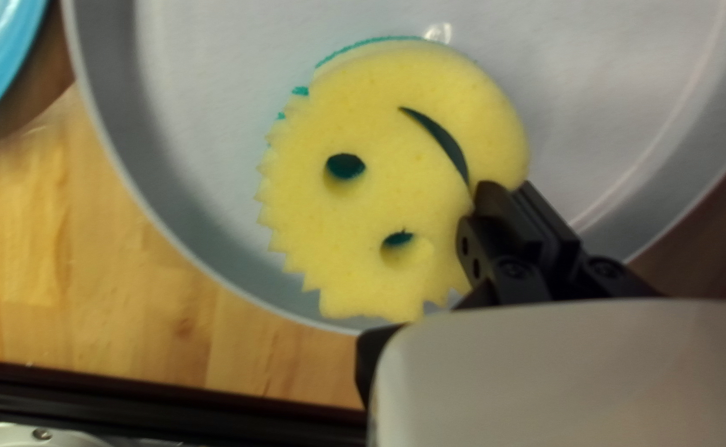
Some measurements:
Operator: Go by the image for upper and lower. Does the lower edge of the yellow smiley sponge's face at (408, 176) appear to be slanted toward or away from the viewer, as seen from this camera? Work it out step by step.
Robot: Normal (right, down, forward): (0.04, 0.38, -0.93)
Result: away
